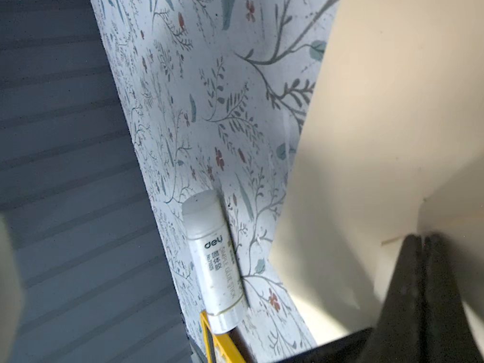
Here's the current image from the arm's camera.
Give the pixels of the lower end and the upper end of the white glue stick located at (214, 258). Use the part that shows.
(232, 328) and (196, 193)
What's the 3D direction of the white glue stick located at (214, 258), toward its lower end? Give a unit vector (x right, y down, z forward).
[0.28, 0.92, 0.28]
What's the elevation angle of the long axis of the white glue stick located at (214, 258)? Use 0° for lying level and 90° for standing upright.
0 deg
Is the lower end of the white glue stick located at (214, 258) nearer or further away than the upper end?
further away
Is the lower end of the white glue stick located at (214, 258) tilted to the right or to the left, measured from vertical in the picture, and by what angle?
to the right by 15 deg
